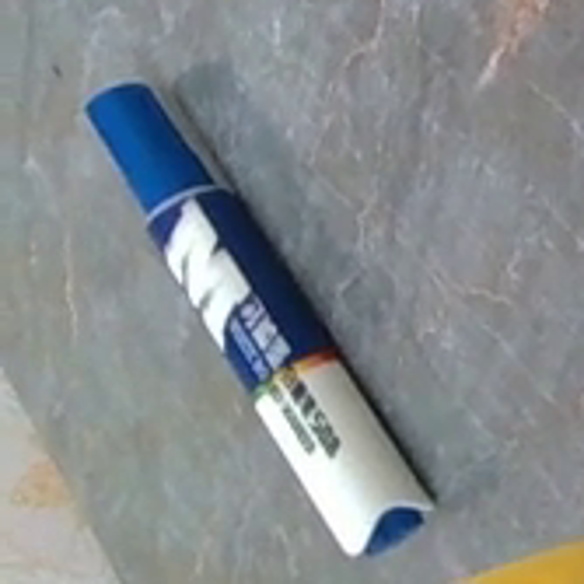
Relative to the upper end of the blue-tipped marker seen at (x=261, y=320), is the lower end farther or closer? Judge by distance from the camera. closer
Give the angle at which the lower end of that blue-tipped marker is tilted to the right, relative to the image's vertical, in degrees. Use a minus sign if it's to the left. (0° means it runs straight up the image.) 32
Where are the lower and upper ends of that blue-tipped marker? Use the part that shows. (x=400, y=541) and (x=114, y=87)
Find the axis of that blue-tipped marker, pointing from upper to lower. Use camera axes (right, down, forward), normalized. [0.47, 0.83, -0.31]
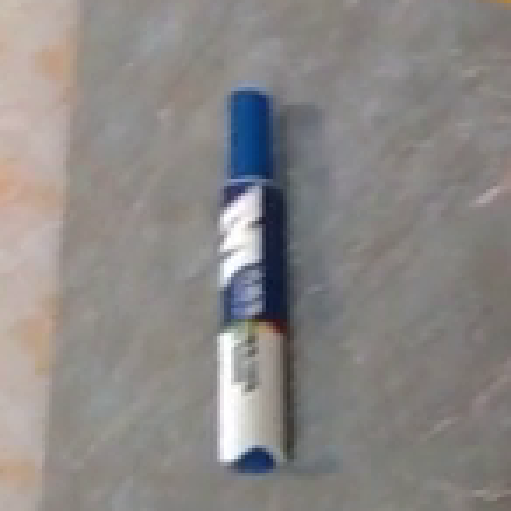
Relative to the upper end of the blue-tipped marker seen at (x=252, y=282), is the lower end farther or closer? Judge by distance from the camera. closer
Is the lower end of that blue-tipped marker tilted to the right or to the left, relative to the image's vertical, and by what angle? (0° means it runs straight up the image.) 0 deg
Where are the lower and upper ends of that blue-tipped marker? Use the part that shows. (x=253, y=470) and (x=252, y=89)
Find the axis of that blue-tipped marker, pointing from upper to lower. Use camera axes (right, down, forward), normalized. [-0.02, 0.93, -0.36]
